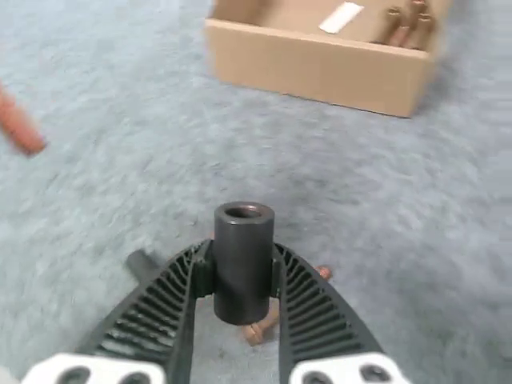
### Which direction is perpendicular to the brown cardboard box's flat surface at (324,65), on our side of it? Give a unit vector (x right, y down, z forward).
(-0.39, 0.84, -0.38)

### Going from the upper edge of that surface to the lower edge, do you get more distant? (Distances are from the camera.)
yes

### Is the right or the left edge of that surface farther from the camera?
the left edge

